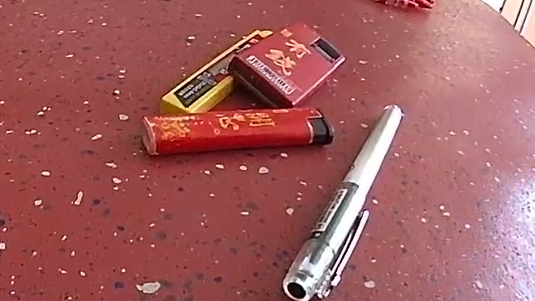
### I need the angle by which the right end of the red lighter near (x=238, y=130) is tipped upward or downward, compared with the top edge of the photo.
upward by 3 degrees

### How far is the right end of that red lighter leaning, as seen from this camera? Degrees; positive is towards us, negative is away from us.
-23

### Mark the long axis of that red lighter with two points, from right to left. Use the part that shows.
(x=332, y=126) and (x=143, y=137)

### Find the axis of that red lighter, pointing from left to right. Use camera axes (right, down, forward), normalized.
x=0.90, y=-0.07, z=0.42

